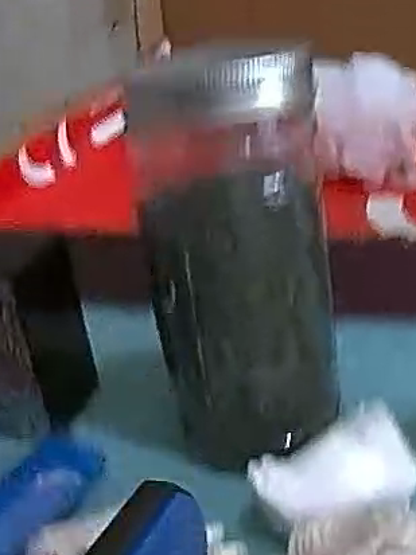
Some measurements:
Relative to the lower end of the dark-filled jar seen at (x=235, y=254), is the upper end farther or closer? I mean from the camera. Closer
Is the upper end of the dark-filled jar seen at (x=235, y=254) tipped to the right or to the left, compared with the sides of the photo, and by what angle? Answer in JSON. {"direction": "left", "degrees": 10}
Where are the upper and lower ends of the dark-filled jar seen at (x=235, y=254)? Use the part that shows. (x=206, y=45) and (x=277, y=461)
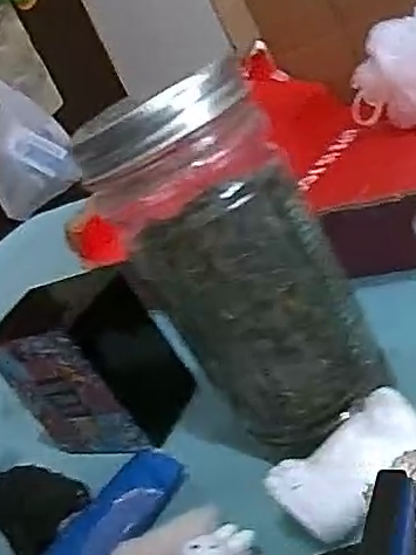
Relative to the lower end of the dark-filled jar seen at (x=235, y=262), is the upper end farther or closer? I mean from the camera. Closer
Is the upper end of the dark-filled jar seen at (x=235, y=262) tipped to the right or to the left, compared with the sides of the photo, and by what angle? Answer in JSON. {"direction": "left", "degrees": 30}
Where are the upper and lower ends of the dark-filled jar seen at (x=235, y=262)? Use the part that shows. (x=141, y=89) and (x=338, y=433)
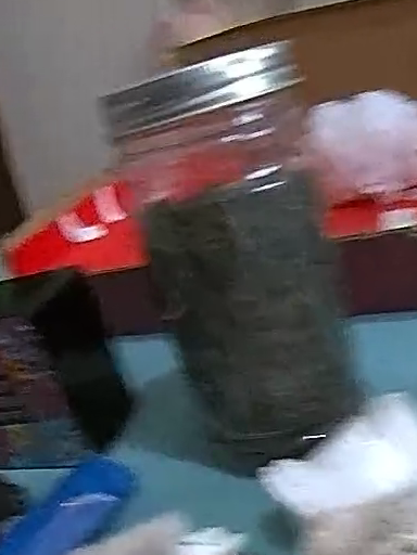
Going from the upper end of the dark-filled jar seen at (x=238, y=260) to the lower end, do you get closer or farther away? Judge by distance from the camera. Farther away
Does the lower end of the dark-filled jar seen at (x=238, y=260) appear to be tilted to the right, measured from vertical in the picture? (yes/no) Yes
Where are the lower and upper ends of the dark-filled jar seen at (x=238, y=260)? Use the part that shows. (x=290, y=459) and (x=196, y=60)
